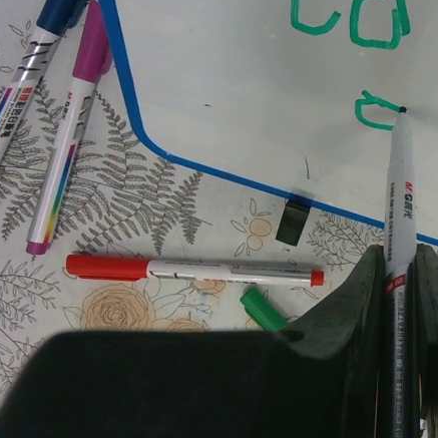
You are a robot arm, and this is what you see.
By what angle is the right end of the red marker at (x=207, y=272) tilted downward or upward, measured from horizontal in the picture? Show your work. Ends: right (x=323, y=277); left (x=65, y=266)
Result: 2° downward.
